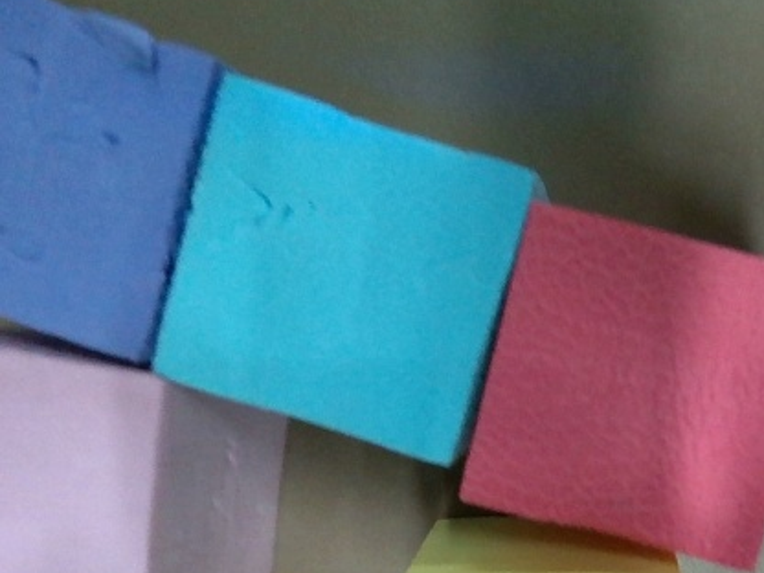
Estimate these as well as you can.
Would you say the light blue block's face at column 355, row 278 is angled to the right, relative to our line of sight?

No

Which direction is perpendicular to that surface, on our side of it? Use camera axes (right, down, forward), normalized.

[-0.28, -0.06, -0.96]

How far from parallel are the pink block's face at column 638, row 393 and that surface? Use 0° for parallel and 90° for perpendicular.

1 deg

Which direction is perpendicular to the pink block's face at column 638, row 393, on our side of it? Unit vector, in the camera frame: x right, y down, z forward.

[-0.30, -0.06, -0.95]

